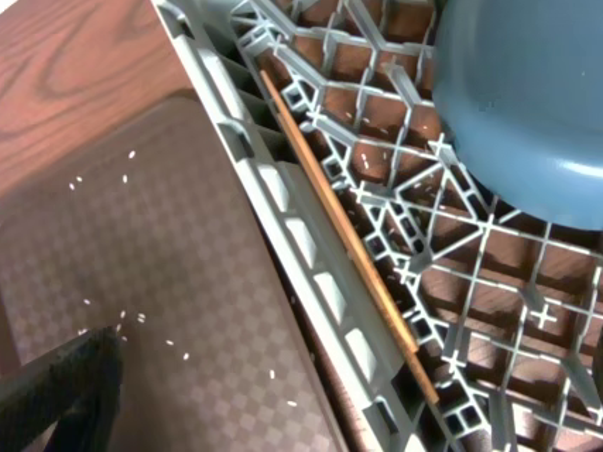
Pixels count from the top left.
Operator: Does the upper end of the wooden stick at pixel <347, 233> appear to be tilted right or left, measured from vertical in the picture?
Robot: Left.
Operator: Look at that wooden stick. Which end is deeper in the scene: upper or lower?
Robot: The upper end.
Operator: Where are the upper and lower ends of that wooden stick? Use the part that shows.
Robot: <260, 72> and <438, 401>
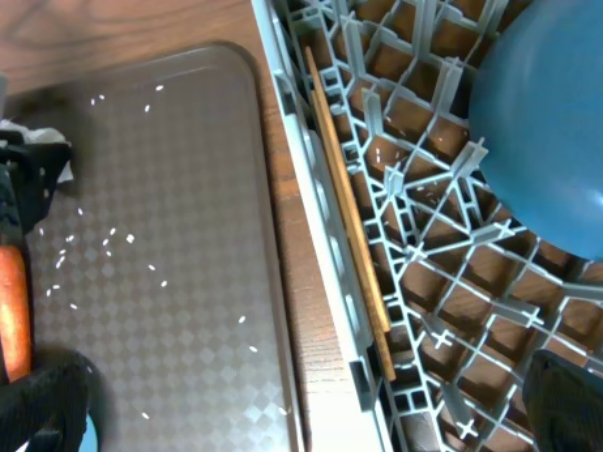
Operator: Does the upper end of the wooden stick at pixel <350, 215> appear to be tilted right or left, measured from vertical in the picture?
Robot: Left.
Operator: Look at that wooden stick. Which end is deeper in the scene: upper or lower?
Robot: The upper end.
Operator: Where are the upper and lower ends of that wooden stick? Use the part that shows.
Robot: <304, 49> and <395, 380>
